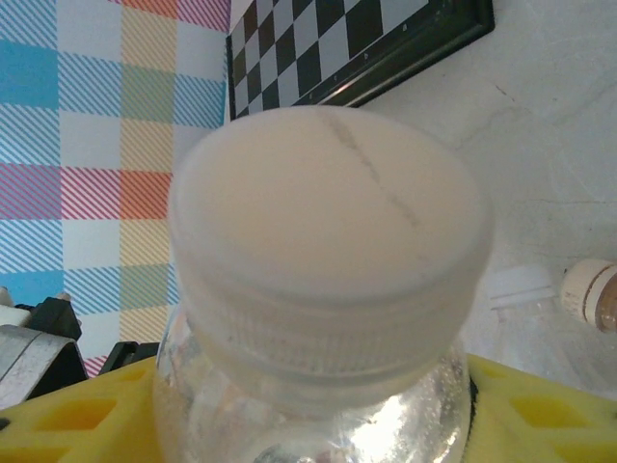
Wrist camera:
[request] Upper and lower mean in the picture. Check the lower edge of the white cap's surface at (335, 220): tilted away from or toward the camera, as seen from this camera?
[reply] Toward the camera.
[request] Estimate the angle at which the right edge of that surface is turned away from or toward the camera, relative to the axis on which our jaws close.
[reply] Away from the camera by 4°.
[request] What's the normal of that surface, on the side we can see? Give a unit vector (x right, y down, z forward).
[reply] x=0.07, y=-0.60, z=-0.80
